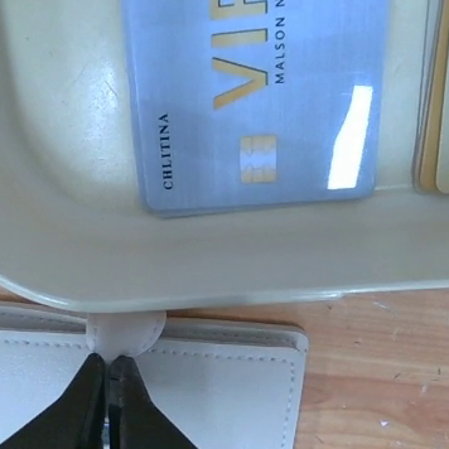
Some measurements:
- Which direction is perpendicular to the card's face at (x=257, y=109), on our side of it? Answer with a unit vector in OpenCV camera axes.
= [0.02, 0.30, -0.95]
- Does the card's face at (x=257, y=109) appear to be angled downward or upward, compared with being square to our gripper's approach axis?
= upward
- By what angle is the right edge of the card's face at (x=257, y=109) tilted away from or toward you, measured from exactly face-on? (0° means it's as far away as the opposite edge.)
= away from me by 4 degrees
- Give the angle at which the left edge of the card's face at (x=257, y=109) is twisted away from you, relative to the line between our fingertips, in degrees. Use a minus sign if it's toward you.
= 7
